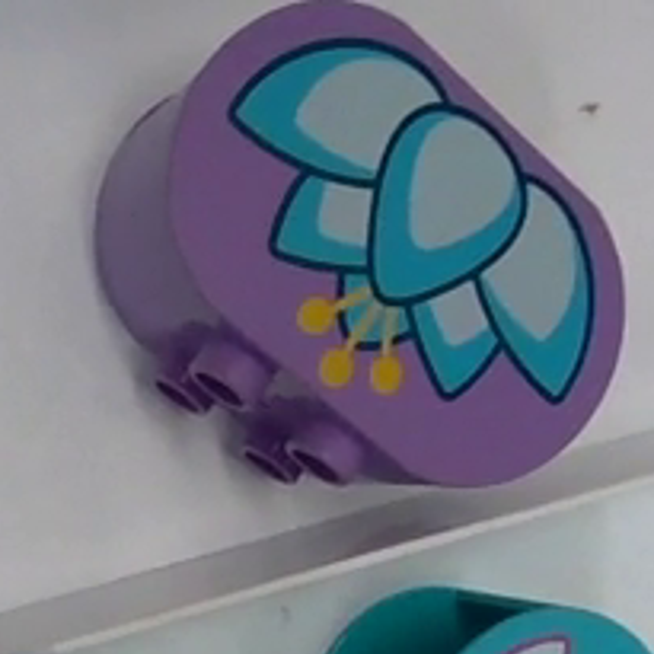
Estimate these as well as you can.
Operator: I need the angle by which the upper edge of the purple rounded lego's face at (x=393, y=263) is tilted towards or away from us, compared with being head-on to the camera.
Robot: 7° away
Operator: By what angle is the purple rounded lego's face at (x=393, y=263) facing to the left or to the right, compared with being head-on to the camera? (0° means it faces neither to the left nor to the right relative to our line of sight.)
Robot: 28° right
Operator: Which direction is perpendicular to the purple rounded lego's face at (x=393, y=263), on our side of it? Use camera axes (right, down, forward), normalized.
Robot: x=0.42, y=-0.07, z=-0.90
